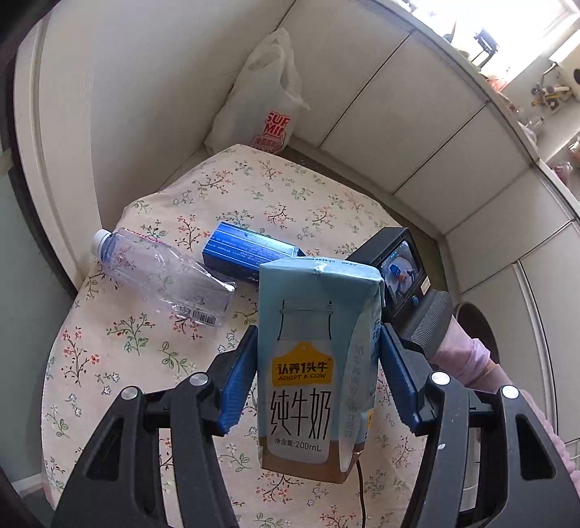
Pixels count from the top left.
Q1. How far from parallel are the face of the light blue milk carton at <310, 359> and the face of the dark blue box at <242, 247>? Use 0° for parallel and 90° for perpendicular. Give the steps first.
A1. Normal (right, down, forward): (-0.24, -0.19, -0.95)
Other normal: (0.32, -0.53, -0.79)
Result: 39 degrees

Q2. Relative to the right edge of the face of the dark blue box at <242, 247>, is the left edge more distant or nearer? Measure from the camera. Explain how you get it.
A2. Normal (right, down, forward): (0.32, -0.53, -0.79)
Result: nearer

